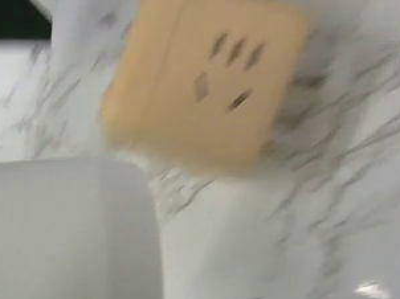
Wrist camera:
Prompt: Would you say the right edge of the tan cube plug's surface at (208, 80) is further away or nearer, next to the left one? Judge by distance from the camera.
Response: further away

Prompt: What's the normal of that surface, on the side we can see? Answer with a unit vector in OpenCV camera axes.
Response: [0.17, -0.06, -0.98]

